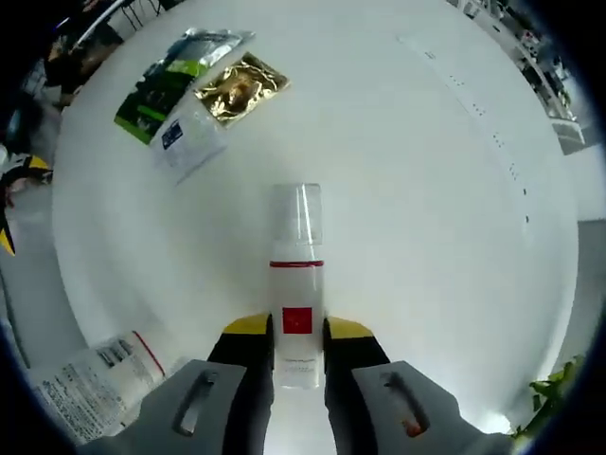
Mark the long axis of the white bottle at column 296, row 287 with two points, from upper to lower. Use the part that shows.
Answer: column 295, row 184 and column 297, row 388
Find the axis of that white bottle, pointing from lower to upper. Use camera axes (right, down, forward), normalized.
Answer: x=-0.01, y=-0.99, z=0.11
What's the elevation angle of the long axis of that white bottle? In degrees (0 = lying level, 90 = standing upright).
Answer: 4 degrees.
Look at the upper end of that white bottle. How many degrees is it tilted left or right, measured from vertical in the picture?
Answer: 1 degree left.
